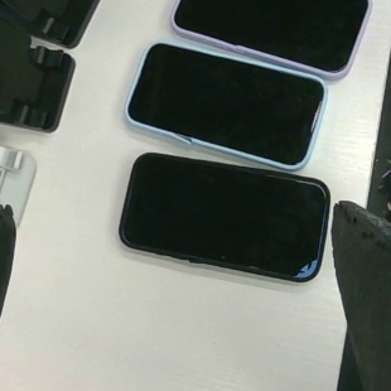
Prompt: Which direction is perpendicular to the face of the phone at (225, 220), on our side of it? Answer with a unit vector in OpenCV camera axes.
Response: (-0.18, -0.16, -0.97)

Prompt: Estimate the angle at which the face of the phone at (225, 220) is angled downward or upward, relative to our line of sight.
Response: 6 degrees up

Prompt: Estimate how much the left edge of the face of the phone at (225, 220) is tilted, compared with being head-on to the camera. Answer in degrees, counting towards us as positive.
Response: -7

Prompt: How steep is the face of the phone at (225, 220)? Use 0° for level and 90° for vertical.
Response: 0 degrees

